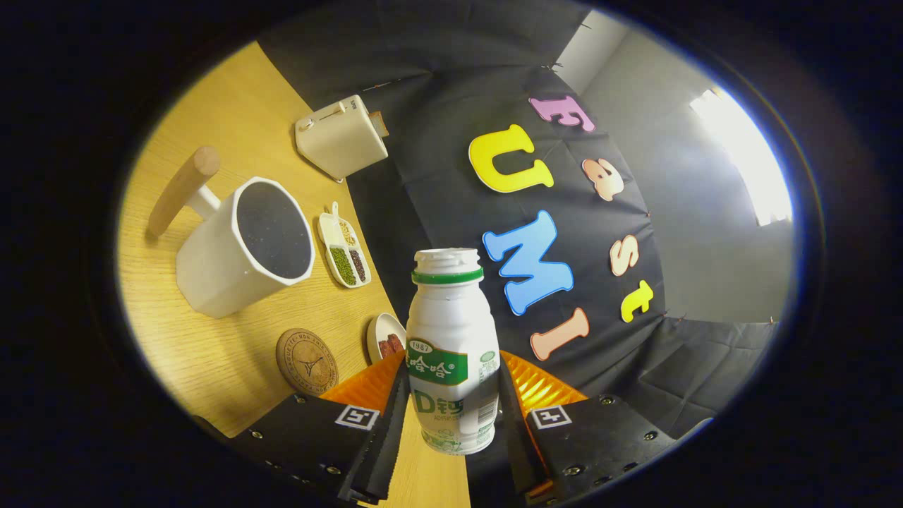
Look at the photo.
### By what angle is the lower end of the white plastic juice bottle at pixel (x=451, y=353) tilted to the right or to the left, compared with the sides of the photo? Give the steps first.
Ends: lower (x=458, y=455); upper (x=445, y=248)
Result: 4° to the right

